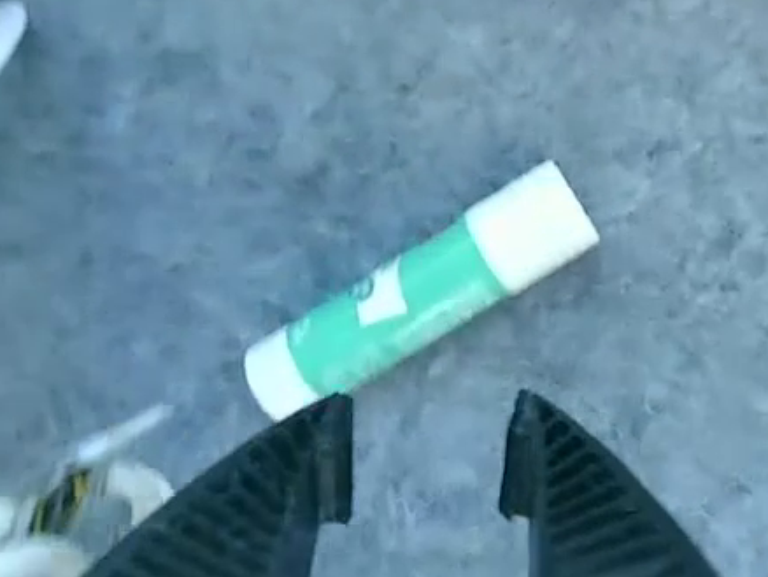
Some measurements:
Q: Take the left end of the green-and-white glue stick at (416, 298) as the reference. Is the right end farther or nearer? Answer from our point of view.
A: nearer
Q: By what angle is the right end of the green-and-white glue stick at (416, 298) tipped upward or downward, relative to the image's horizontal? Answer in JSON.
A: {"direction": "up", "degrees": 30}
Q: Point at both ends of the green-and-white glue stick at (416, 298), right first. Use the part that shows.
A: (579, 202) and (253, 394)
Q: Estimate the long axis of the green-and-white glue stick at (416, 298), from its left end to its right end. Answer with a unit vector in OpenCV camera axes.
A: [0.83, -0.50, -0.24]
